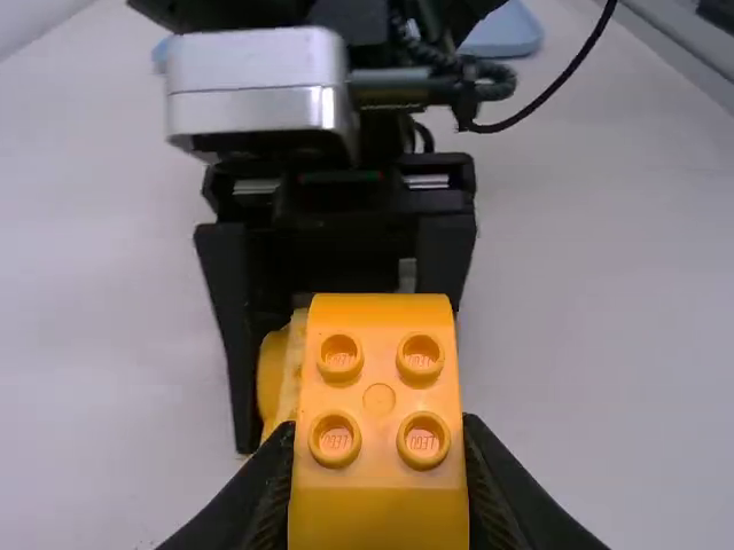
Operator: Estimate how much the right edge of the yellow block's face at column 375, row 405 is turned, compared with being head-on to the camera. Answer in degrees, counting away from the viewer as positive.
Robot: 0
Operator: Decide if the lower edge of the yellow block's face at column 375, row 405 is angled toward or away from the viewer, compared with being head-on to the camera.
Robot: toward the viewer
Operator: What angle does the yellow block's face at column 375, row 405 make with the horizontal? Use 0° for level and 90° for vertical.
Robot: 11°
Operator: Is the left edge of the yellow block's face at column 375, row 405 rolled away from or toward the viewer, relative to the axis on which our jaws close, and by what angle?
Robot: 1° toward the viewer
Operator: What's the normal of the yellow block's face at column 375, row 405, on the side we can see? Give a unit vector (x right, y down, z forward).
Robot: x=-0.01, y=-0.56, z=-0.83
